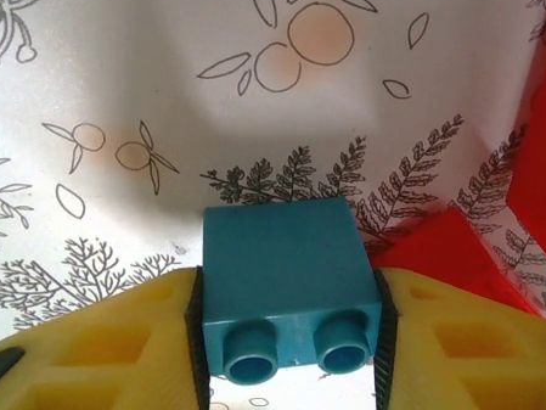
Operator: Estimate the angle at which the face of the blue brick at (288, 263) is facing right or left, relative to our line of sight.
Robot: 1° left
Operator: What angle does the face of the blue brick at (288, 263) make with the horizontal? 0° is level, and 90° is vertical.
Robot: 88°
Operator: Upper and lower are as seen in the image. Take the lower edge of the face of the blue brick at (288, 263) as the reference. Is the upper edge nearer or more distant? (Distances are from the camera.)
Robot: more distant
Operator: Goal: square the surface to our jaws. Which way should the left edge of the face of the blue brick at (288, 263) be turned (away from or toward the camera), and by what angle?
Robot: 0°
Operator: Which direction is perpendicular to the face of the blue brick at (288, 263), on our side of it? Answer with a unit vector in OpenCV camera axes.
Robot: (-0.03, -0.74, -0.68)
